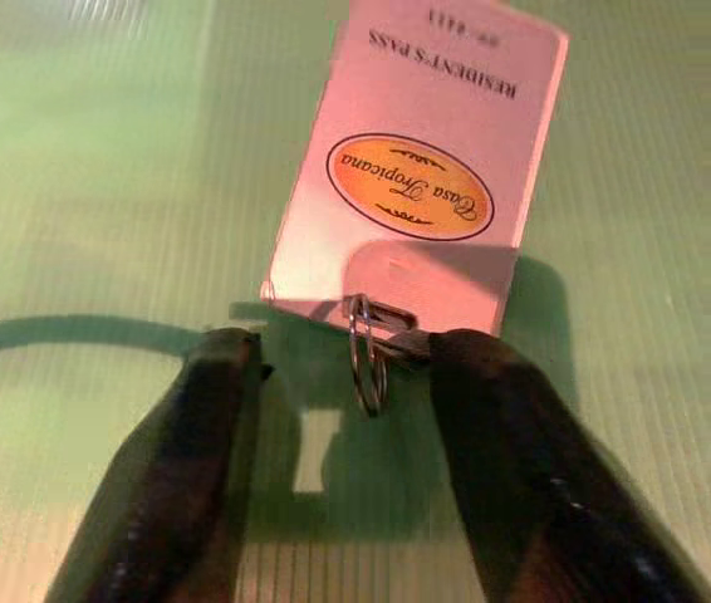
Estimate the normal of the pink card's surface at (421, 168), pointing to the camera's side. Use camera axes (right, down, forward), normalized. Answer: (0.18, -0.26, -0.95)
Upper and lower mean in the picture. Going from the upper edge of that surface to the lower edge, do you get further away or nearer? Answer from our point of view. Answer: nearer
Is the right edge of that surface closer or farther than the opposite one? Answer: farther
